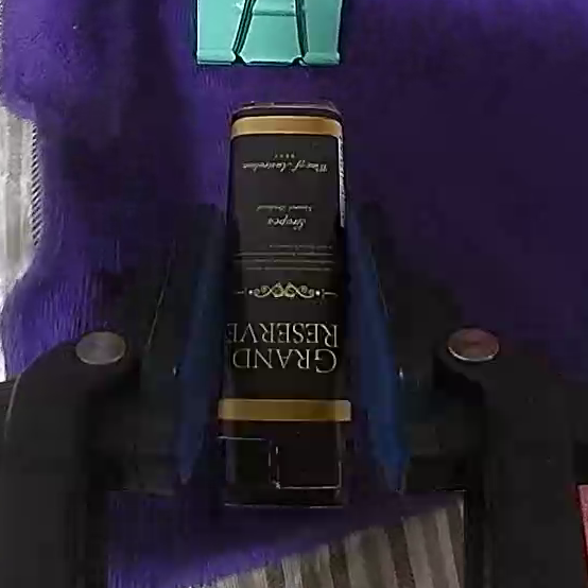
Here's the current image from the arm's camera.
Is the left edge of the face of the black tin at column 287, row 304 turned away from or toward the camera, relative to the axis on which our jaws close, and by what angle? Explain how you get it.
Normal (right, down, forward): x=0.03, y=-0.18, z=-0.98
Line between the fingertips: x=1.00, y=0.00, z=0.03
Result: 0°
